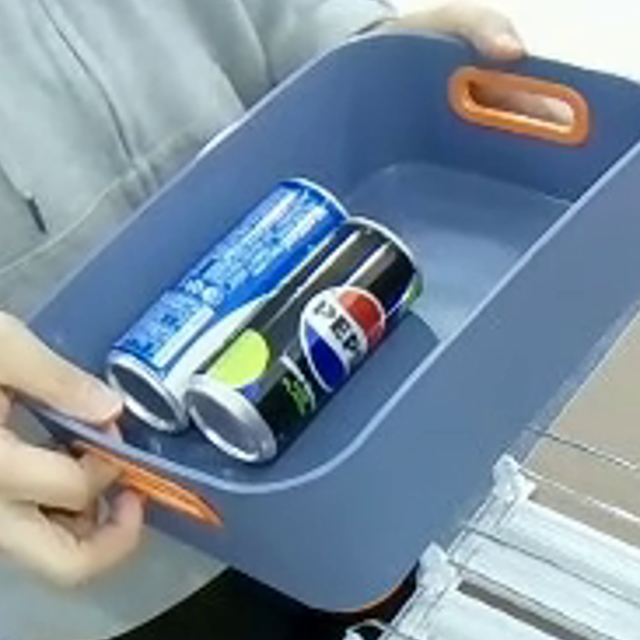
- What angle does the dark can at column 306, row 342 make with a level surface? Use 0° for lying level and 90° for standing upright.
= 2 degrees
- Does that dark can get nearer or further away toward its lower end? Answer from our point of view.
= nearer
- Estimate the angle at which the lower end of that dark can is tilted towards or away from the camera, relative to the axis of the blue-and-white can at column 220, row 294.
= 3 degrees towards
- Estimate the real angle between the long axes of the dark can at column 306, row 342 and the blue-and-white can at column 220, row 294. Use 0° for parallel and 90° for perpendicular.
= 3 degrees
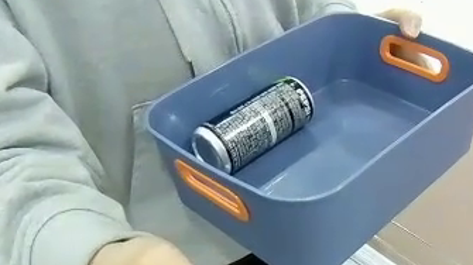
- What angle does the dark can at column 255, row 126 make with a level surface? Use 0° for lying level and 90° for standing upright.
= 4 degrees
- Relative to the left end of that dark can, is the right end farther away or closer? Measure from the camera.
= farther away
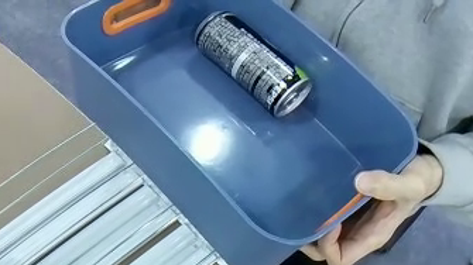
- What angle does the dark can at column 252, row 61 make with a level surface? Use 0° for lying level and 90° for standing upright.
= 0 degrees
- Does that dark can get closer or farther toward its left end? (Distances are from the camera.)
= farther
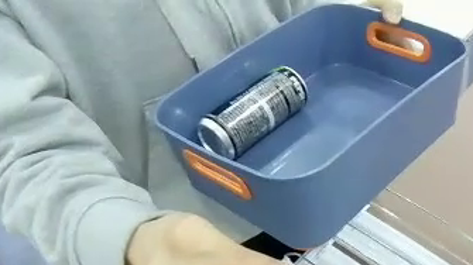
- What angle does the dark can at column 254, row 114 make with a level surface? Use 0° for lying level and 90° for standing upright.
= 5 degrees
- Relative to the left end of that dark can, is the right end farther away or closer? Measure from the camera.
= farther away
